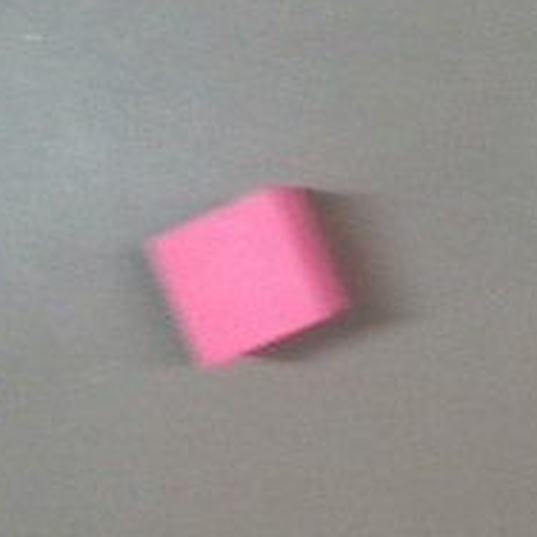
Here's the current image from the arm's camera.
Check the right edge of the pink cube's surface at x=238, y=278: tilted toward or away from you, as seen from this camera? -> toward me
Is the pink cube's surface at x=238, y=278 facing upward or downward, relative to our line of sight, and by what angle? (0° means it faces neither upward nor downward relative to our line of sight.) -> downward by 4°
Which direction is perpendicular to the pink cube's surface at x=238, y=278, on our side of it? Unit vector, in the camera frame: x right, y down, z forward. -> x=-0.22, y=0.06, z=-0.97
